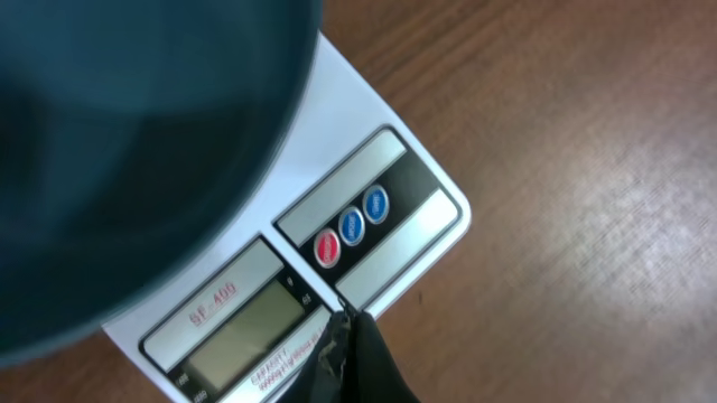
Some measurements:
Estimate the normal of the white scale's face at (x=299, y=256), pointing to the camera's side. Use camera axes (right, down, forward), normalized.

[0.13, -0.02, -0.99]

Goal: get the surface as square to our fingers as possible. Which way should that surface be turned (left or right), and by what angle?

turn it 8° left

